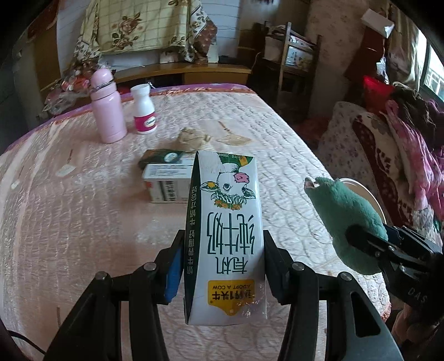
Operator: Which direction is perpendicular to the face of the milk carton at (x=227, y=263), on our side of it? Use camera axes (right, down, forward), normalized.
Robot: x=0.15, y=-0.46, z=-0.88
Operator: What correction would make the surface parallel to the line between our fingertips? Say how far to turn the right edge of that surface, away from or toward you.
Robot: Turn it 8° toward me.
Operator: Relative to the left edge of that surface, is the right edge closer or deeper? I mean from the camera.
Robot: Deeper.
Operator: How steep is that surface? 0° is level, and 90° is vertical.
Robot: 15°.
